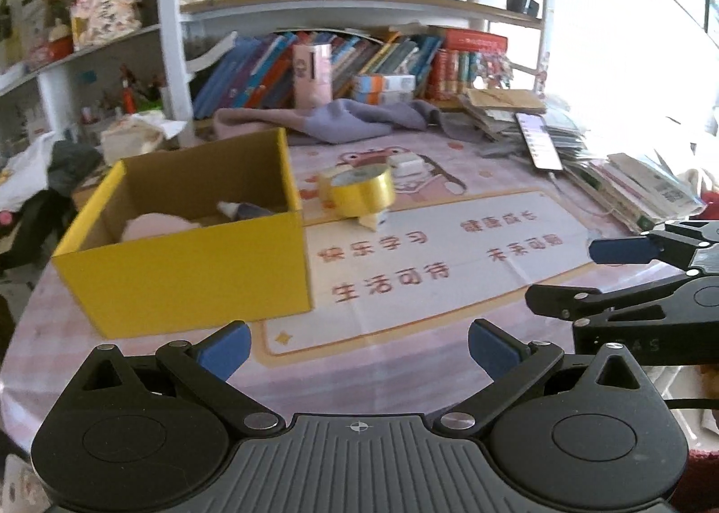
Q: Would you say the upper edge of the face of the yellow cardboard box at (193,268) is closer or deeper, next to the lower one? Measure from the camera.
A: closer
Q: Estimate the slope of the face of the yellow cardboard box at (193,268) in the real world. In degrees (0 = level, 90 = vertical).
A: 90°
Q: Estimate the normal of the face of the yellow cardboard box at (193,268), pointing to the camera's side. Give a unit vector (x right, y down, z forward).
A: (0.27, 0.63, -0.72)
